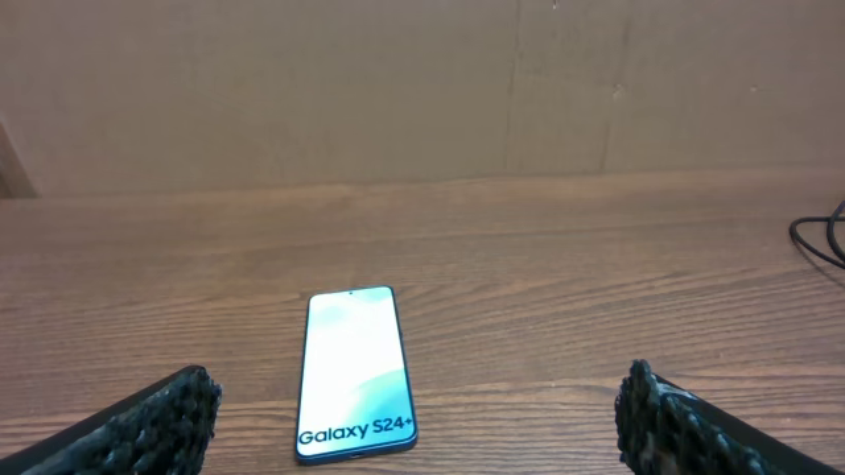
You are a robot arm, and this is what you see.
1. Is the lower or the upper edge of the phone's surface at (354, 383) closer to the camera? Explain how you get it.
Normal (right, down, forward): [-0.04, -0.86, -0.51]
Result: the lower edge
